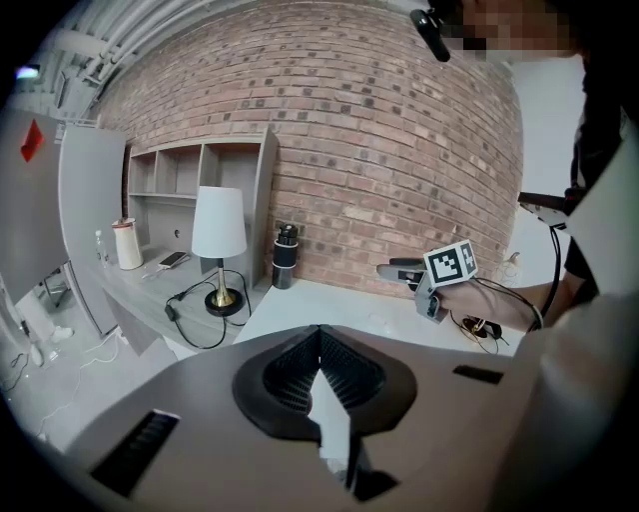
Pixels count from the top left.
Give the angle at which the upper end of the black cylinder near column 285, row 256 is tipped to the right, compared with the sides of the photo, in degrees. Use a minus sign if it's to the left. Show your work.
Ends: upper column 289, row 224; lower column 281, row 288
Result: 7
